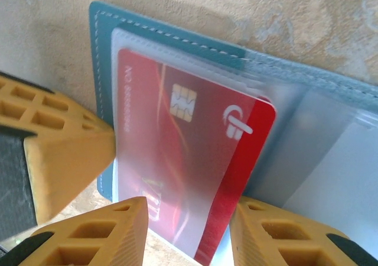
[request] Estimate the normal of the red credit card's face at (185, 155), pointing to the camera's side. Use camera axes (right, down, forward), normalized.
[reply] [-0.51, 0.40, -0.76]
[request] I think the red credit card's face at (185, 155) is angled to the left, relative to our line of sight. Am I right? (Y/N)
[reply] Y
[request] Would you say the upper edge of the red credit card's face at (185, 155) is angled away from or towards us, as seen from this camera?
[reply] Towards
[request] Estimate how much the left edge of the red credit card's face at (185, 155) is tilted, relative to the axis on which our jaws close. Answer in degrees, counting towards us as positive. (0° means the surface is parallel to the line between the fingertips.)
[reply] -30
